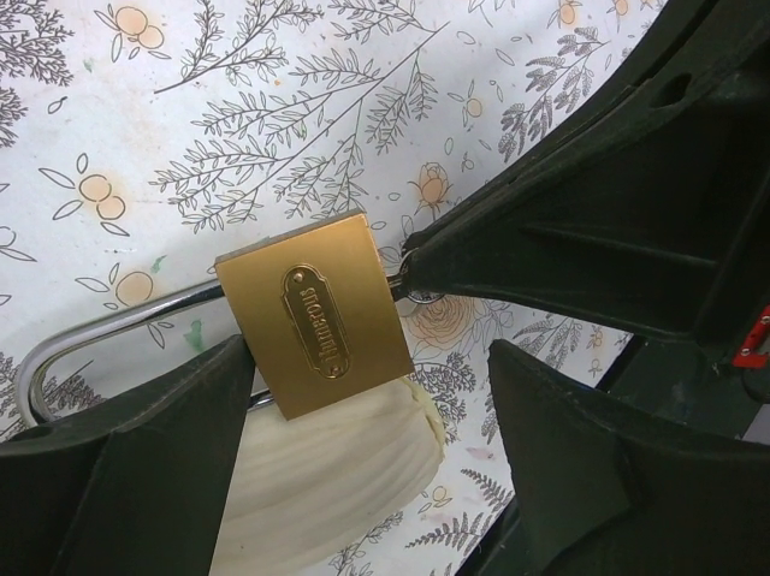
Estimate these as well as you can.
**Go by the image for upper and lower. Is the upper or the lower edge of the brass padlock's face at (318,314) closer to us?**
Upper

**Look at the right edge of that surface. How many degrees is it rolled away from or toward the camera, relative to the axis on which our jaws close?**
Away by 11 degrees

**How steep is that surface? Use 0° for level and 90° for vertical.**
21 degrees

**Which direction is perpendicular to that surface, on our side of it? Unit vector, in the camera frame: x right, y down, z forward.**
(0.21, 0.28, -0.94)

